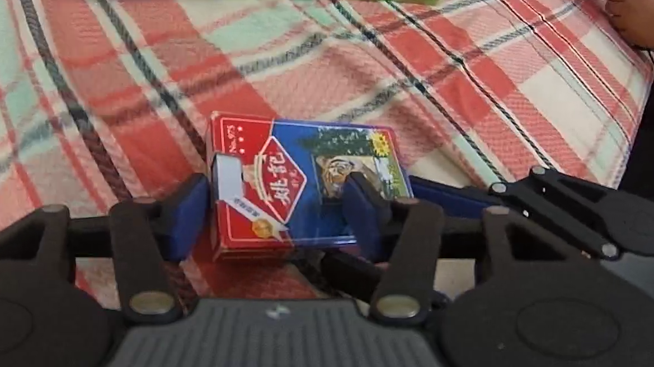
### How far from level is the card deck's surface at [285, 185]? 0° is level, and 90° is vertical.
2°

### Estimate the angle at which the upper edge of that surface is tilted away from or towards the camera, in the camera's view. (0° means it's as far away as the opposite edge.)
away from the camera by 28°

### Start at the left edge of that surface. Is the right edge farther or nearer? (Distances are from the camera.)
farther

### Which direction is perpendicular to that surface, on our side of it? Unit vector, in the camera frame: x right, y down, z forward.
x=0.39, y=-0.45, z=-0.81

